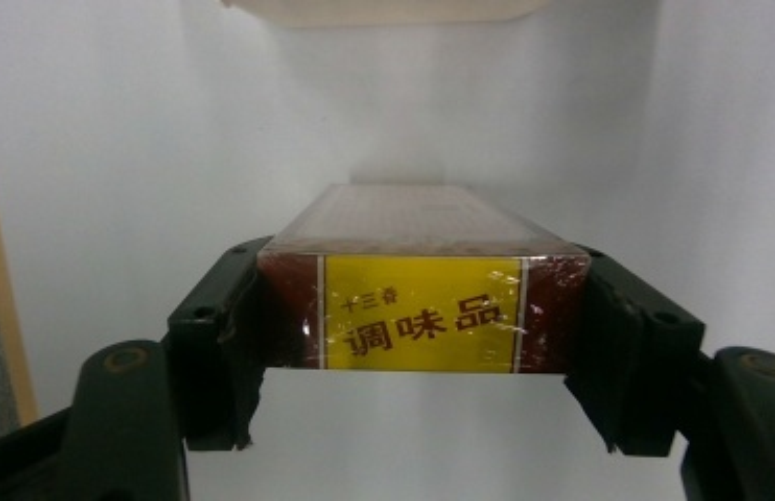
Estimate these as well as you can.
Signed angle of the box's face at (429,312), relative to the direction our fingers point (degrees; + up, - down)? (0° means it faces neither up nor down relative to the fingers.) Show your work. Normal (right, down, forward): [0.01, 0.31, -0.95]
Fingers: [-0.05, -0.30, 0.95]
Result: -1
